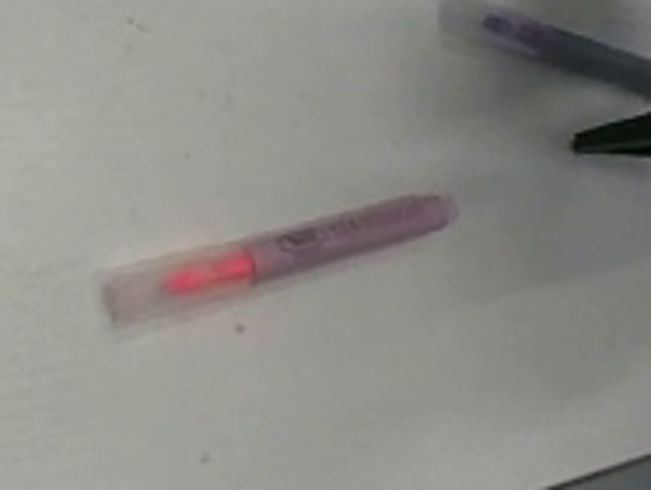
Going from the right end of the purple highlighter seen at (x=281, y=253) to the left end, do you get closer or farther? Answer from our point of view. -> closer
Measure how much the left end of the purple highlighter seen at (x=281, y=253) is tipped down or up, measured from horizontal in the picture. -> 15° down
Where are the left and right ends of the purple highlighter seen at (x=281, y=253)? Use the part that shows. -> (x=106, y=301) and (x=453, y=206)
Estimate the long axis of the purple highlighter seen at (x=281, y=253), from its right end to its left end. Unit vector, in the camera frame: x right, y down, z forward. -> (-0.78, 0.22, -0.59)
